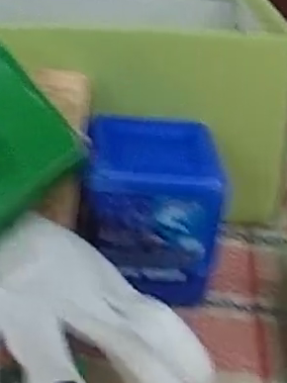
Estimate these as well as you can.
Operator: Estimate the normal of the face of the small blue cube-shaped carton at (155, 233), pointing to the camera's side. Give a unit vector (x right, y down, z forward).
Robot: [0.06, 0.44, -0.90]
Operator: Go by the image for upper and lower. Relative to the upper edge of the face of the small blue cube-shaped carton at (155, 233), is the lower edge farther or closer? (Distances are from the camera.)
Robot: Farther
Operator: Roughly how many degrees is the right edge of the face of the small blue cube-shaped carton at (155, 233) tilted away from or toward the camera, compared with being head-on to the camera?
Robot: Away by 4 deg
